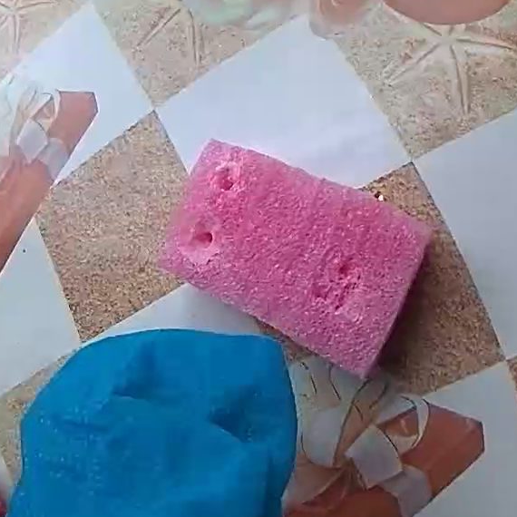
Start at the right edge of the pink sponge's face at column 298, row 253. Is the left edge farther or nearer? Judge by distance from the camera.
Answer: farther
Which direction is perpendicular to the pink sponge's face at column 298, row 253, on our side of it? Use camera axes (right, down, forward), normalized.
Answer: (-0.34, -0.10, -0.93)
